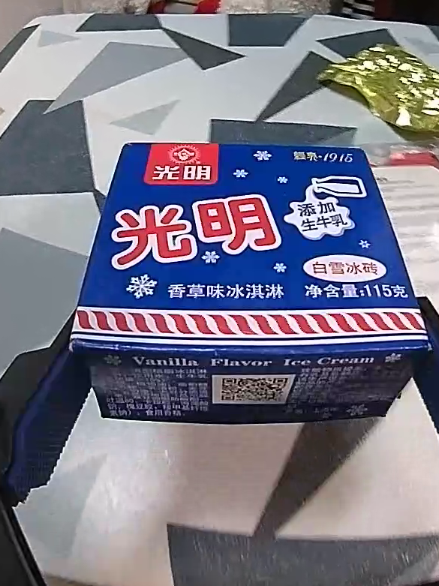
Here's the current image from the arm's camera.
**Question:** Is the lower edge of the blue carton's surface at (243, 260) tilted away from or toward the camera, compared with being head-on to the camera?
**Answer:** toward

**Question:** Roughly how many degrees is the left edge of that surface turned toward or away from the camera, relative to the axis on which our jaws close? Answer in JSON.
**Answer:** {"direction": "toward", "degrees": 1}

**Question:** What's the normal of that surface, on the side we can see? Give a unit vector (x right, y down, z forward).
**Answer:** x=-0.01, y=-0.59, z=-0.81

